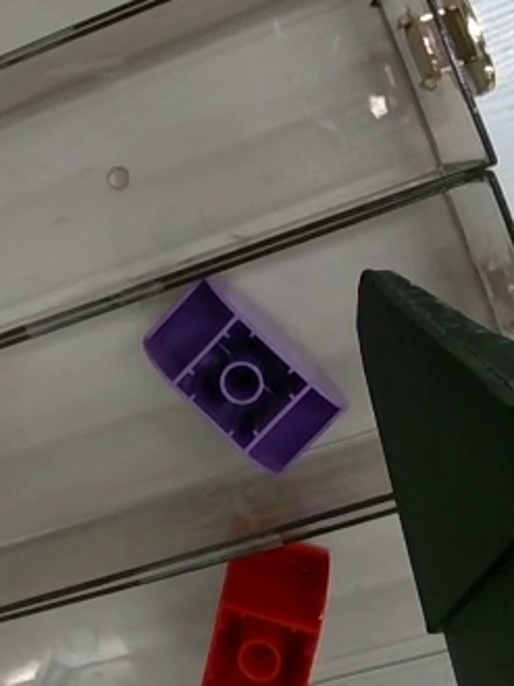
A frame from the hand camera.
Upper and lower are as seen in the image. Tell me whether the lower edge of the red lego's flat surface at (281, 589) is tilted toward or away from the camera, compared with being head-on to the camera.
toward
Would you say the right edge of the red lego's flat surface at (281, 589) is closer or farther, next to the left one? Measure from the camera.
farther
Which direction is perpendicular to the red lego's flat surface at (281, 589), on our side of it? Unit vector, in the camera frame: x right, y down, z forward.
(0.11, -0.62, -0.77)
